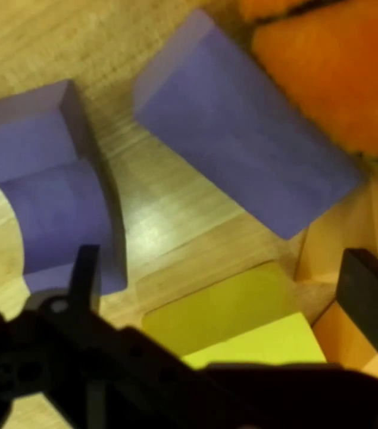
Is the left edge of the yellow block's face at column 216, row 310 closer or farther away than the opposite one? farther away
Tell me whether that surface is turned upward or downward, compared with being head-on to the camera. up
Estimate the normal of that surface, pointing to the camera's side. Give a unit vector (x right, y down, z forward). x=-0.41, y=-0.71, z=-0.57
